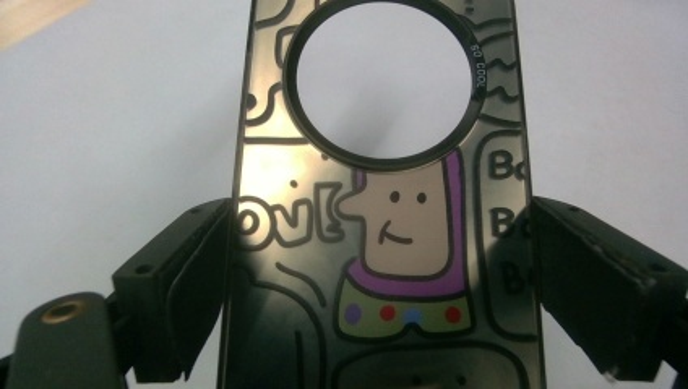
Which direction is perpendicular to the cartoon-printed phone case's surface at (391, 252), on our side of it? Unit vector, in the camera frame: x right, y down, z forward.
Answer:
x=0.00, y=-0.19, z=-0.98
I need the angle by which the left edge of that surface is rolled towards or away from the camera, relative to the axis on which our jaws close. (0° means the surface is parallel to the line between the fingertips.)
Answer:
0 degrees
